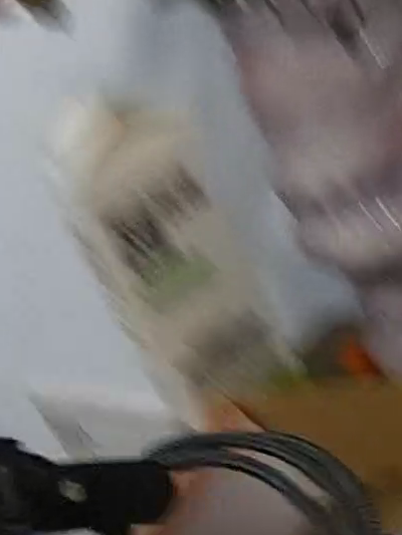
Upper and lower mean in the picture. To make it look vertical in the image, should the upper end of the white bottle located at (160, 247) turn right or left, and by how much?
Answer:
Turn it 25° right
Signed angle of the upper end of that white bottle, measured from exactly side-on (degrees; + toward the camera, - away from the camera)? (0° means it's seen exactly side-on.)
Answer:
15
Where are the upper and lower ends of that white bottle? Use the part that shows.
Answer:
(94, 89) and (242, 400)
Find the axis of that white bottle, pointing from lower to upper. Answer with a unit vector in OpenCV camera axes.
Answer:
x=-0.44, y=-0.84, z=-0.30
